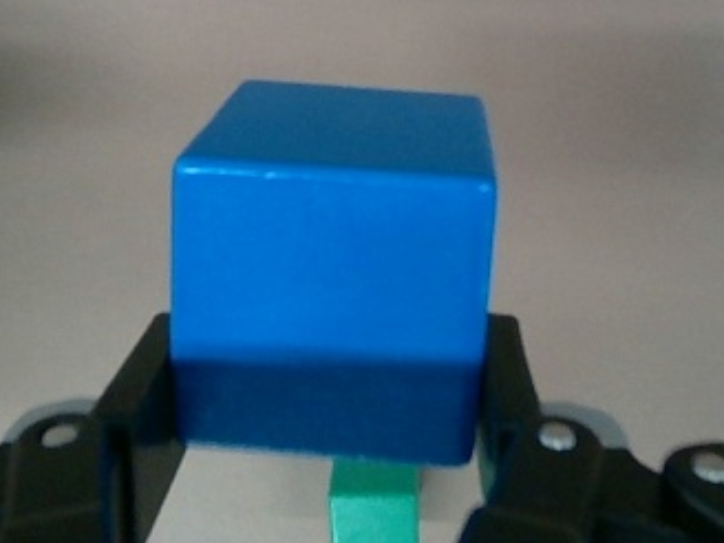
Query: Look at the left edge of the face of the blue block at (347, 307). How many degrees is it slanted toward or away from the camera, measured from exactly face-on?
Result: Away from the camera by 7 deg
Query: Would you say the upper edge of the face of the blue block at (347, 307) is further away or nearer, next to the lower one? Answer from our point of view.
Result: Nearer
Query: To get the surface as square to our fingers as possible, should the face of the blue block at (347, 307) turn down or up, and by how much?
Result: Turn it up by 1 deg
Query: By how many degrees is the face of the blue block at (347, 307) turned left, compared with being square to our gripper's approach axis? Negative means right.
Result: 4
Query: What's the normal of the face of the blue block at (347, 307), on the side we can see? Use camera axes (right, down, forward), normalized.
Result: (-0.10, 0.38, -0.92)
